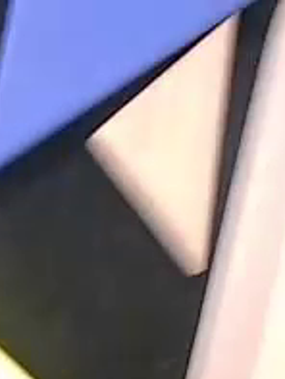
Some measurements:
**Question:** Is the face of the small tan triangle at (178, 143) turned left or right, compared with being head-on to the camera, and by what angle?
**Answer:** 20 deg right

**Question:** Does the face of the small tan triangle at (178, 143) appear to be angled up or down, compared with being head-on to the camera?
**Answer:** up

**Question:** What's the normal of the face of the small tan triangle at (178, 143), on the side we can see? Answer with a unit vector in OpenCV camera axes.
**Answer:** x=0.30, y=-0.14, z=-0.94

